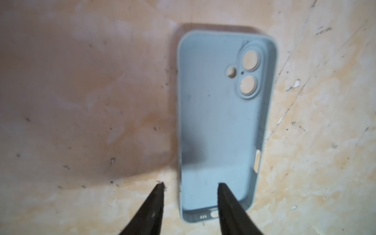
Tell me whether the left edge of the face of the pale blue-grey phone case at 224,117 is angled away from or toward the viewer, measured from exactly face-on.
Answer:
Toward
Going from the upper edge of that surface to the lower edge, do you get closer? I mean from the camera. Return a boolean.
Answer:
False
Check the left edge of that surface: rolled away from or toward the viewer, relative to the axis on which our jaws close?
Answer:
Toward
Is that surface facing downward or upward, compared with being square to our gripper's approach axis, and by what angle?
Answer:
11° up
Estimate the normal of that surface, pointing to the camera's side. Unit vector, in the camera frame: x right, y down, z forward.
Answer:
[0.18, 0.28, -0.94]
